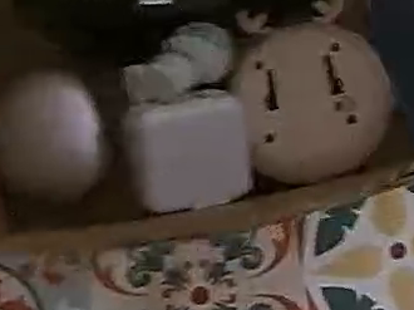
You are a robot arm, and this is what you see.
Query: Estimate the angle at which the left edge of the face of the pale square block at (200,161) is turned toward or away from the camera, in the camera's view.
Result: 20 deg toward the camera
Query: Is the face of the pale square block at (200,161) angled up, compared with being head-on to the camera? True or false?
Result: False
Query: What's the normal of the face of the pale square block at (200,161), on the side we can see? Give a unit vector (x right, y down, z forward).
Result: [0.34, 0.16, -0.93]
